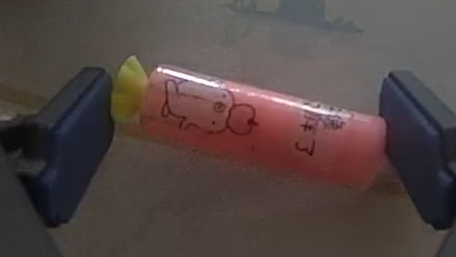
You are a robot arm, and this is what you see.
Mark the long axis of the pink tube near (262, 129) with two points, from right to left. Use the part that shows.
(384, 160) and (140, 94)

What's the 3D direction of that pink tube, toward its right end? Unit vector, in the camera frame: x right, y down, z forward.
(0.96, 0.27, 0.04)

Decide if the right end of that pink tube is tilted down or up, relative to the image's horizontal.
Down

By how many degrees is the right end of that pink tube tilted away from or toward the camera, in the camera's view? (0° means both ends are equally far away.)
Away from the camera by 5°

